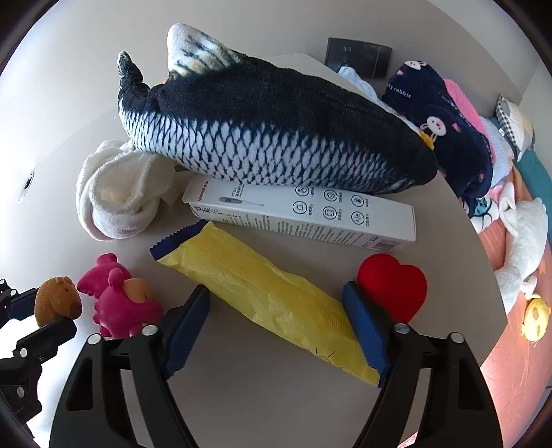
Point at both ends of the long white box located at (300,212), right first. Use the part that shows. (417,233) and (182,196)
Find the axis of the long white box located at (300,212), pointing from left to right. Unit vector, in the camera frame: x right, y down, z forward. (0.99, 0.15, -0.05)
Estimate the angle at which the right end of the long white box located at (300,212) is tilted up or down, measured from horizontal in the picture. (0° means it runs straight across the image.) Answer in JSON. {"direction": "down", "degrees": 9}
